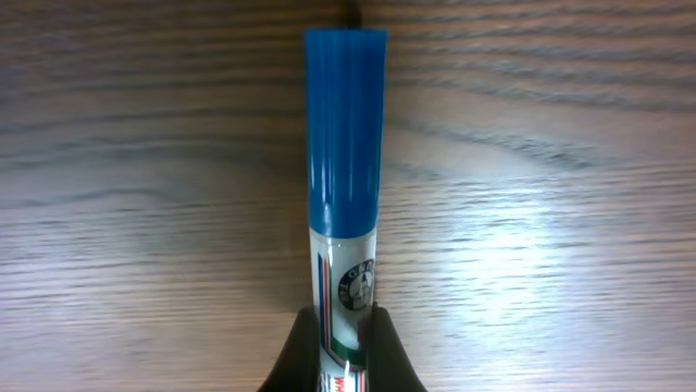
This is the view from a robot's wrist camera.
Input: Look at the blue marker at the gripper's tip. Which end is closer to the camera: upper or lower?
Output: Upper.
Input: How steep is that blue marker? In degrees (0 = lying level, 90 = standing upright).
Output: 7°.
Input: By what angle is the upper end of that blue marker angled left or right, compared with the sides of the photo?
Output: Right by 1°.
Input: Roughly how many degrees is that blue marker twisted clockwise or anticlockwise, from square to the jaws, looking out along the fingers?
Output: 0°.
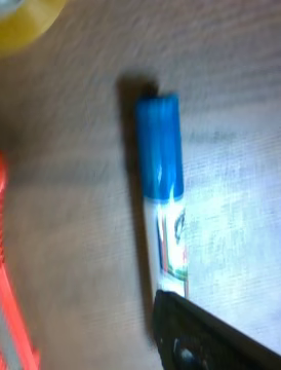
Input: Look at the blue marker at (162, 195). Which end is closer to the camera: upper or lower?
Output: Upper.
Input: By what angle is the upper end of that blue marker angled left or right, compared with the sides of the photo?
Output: Left by 4°.
